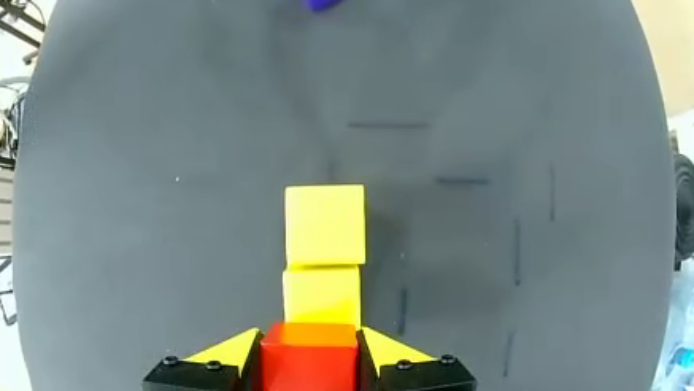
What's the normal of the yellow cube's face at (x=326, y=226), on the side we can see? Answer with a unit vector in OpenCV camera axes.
(0.02, -0.03, -1.00)
